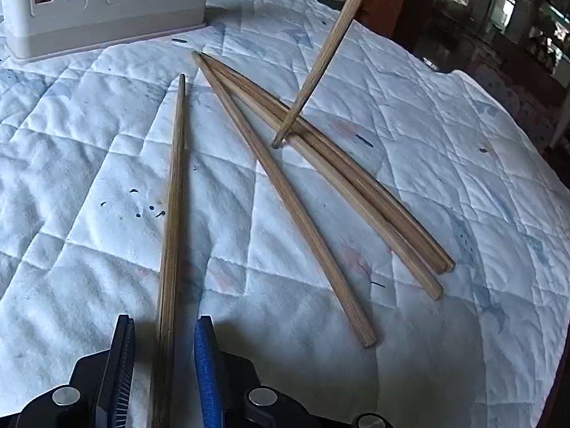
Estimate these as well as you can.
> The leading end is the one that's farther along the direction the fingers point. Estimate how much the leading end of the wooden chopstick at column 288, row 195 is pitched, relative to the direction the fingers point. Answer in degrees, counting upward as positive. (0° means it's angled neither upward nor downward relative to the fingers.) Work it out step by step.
Ends: upper column 190, row 54; lower column 369, row 347
Axis, lower to upper (right, down, forward): [-0.44, -0.75, 0.49]
Fingers: [-0.33, -0.21, 0.92]
Result: 39
